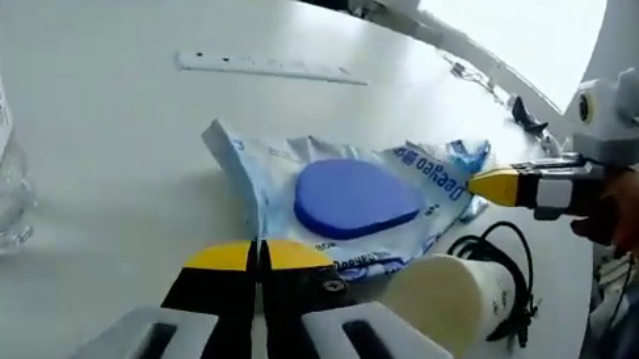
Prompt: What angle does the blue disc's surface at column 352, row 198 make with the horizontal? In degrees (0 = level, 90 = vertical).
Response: 4°.

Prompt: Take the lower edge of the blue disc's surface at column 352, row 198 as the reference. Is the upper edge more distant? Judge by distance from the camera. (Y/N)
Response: Y

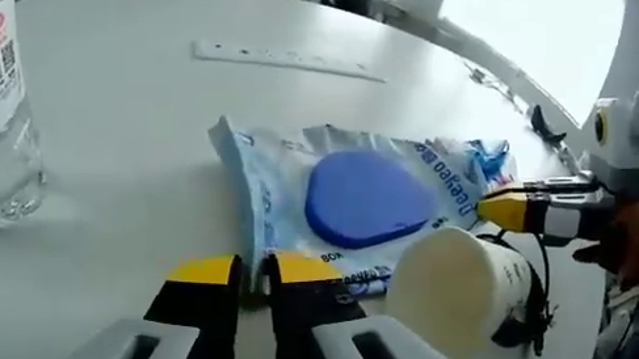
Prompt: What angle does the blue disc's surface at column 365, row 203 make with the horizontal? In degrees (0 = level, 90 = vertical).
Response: 3°.

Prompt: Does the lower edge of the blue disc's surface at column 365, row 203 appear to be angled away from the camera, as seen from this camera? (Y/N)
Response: N

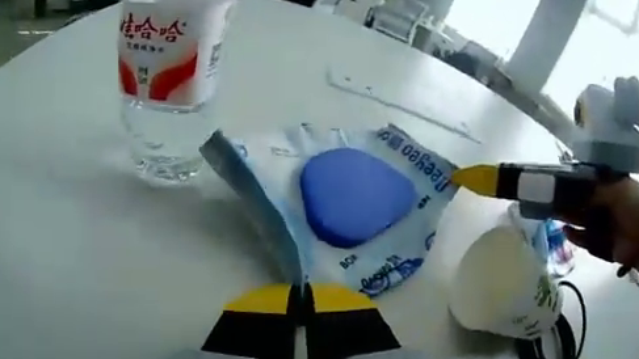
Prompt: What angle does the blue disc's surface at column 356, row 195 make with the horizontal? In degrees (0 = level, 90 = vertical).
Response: 6°.

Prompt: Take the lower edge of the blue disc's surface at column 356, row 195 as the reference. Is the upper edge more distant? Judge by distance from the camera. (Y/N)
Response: Y

